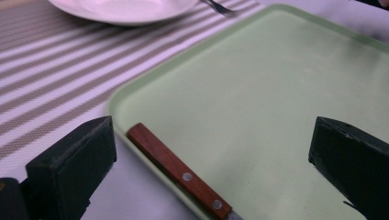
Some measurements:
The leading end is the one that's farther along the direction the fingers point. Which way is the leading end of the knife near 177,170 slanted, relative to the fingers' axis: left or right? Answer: Left
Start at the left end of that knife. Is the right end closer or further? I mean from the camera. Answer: Closer
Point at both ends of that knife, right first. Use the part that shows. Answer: 227,216 and 131,128
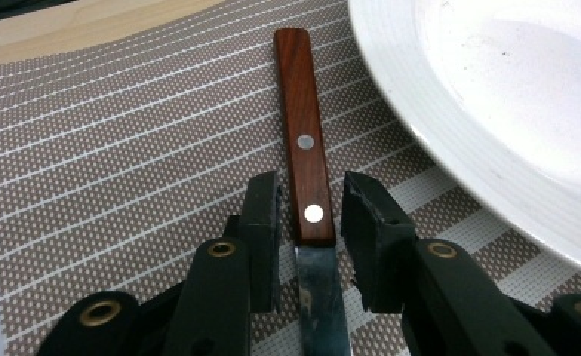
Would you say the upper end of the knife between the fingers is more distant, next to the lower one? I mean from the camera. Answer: Yes
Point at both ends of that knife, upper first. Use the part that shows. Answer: 290,27 and 328,355
